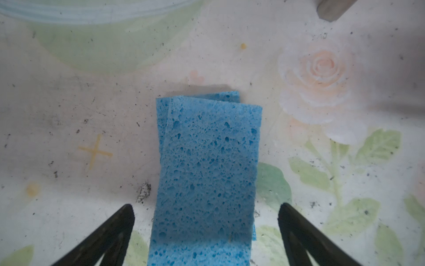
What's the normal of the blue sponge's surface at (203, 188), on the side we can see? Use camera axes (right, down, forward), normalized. (0.06, -0.08, -1.00)
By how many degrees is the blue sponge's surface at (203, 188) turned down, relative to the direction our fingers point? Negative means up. -33
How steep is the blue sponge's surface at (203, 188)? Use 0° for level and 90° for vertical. 0 deg
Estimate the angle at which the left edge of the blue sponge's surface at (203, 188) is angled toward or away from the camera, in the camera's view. 0 deg
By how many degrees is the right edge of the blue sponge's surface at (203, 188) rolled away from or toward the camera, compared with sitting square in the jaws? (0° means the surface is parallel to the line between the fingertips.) away by 1 deg
